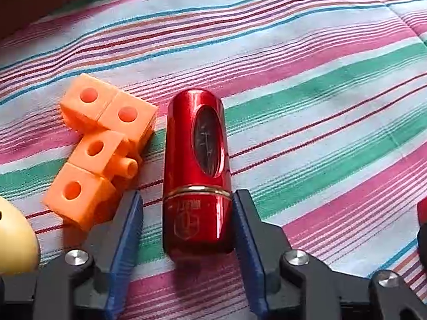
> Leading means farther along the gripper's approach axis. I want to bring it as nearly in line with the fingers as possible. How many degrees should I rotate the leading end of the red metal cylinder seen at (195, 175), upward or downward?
Turn it down by 40 degrees
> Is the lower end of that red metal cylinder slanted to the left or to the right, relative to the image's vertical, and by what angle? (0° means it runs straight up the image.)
0 degrees
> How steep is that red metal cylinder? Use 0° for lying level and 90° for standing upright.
1 degree
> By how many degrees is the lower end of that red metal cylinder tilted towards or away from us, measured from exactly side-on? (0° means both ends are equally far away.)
Towards by 26 degrees
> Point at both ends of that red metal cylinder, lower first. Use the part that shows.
(195, 261) and (194, 88)
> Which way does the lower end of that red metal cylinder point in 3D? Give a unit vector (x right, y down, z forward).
[0.03, 0.89, -0.45]
